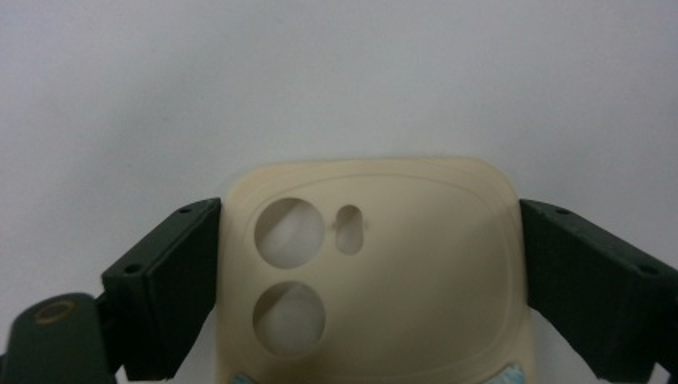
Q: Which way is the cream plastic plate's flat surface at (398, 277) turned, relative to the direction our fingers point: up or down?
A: Up
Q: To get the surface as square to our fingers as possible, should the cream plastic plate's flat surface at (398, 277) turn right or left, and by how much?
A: 0°
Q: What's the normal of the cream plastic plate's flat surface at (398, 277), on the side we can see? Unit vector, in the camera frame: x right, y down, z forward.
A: x=0.00, y=-0.12, z=-0.99
